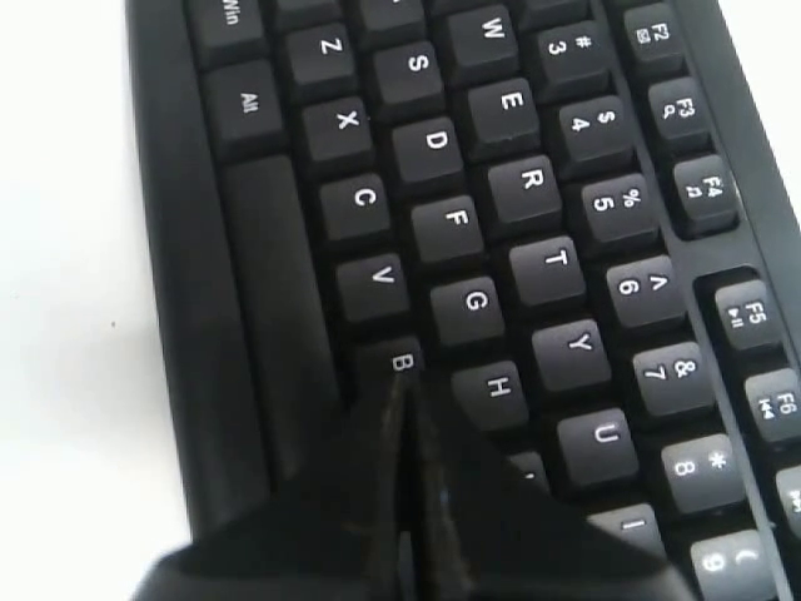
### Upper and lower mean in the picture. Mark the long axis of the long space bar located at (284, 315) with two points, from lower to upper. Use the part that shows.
(314, 473) and (253, 159)

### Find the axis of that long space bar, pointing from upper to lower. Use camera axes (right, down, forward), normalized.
x=0.22, y=0.96, z=-0.14

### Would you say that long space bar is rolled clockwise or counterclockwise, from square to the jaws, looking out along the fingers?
counterclockwise

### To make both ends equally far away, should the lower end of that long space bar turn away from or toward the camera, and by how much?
turn it away from the camera by 10 degrees

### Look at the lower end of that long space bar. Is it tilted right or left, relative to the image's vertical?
right

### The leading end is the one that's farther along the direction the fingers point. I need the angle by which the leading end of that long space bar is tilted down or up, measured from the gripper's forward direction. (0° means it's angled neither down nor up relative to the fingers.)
up by 59 degrees

